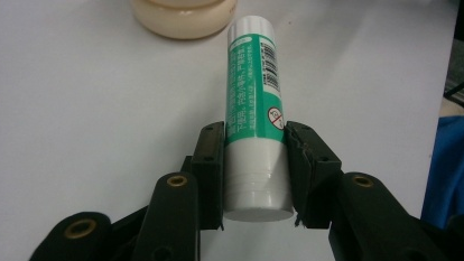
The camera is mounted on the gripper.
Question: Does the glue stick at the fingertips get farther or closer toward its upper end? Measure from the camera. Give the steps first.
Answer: Ends: upper (250, 16); lower (256, 221)
Axis, lower to upper (right, down, forward): x=0.02, y=-0.87, z=0.50
Result: farther

